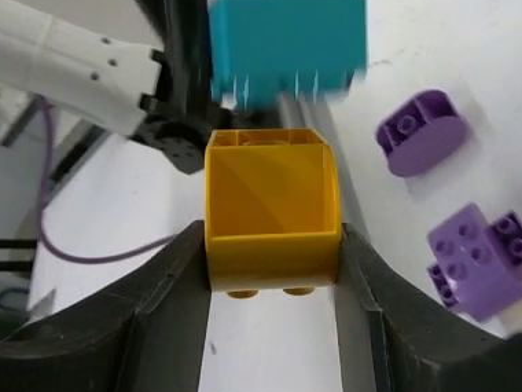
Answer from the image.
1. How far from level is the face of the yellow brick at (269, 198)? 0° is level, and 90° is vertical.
54 degrees
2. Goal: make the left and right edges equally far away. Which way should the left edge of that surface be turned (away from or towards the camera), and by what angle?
Turn it away from the camera by 4 degrees
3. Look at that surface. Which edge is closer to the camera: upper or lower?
The lower edge
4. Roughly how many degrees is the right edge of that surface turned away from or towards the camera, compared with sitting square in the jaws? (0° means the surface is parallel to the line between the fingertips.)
Away from the camera by 7 degrees
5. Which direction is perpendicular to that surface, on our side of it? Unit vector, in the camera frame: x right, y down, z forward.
[0.05, -0.16, -0.99]
